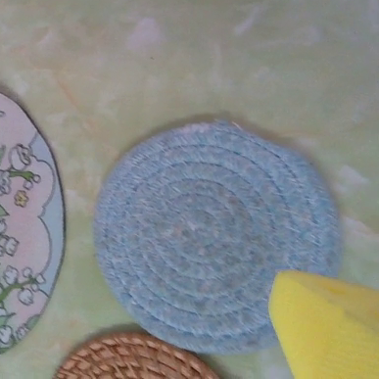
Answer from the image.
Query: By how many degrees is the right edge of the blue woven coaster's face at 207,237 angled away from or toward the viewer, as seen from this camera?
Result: 4 degrees toward the viewer.
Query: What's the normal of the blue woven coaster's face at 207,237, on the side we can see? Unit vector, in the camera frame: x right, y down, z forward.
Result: [-0.10, -0.01, -0.99]
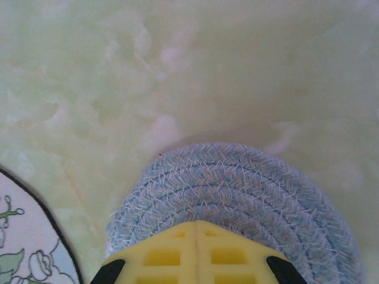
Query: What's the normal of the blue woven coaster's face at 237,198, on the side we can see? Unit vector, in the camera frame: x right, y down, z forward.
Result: [-0.23, -0.02, -0.97]
